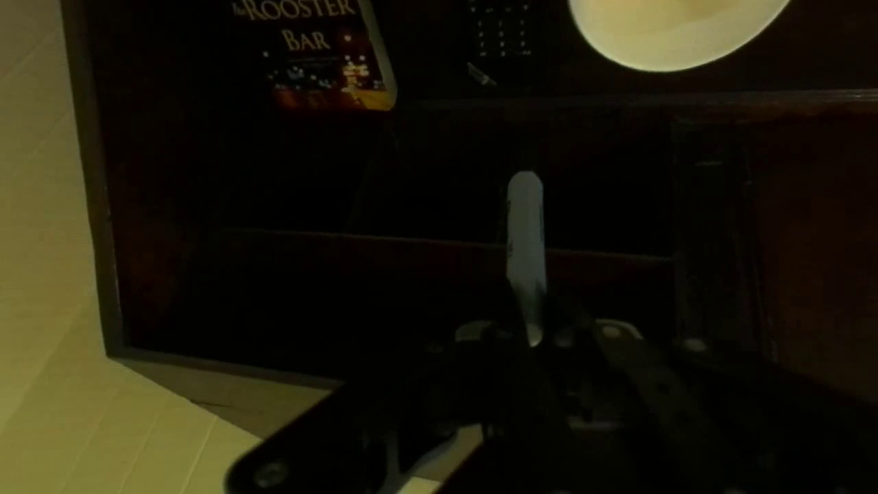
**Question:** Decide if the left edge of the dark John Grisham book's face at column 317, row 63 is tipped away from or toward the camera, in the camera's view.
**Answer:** away

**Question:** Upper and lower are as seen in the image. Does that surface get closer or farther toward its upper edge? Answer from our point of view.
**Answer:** closer

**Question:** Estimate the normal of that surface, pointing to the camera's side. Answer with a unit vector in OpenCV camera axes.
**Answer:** (-0.20, 0.82, -0.53)

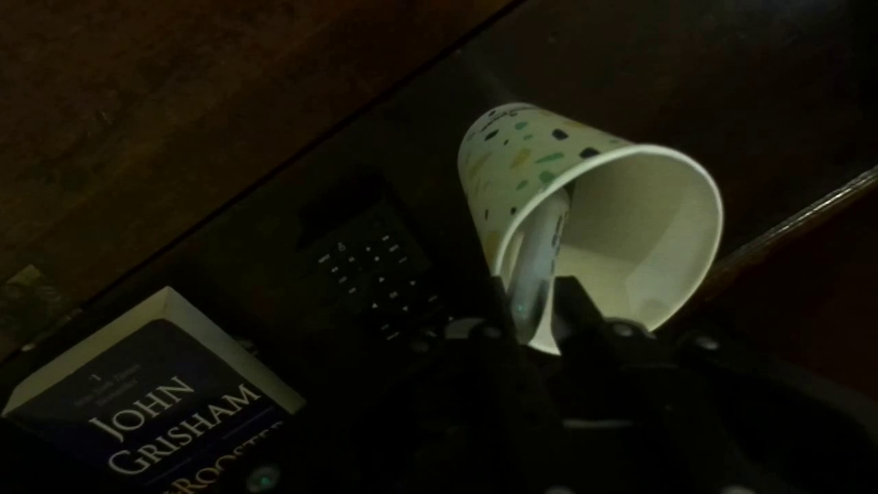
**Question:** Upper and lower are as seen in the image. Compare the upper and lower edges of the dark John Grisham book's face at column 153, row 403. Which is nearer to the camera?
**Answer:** upper

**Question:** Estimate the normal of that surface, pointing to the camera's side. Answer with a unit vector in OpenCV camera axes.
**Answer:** (0.22, 0.50, -0.84)

